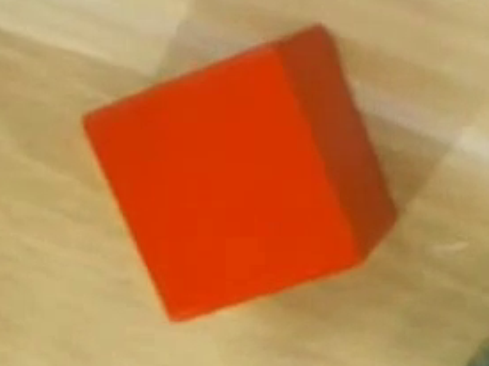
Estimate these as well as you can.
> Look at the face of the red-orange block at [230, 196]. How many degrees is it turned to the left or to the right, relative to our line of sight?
18 deg to the left
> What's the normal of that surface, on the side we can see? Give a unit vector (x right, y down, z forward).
(-0.30, 0.17, -0.94)
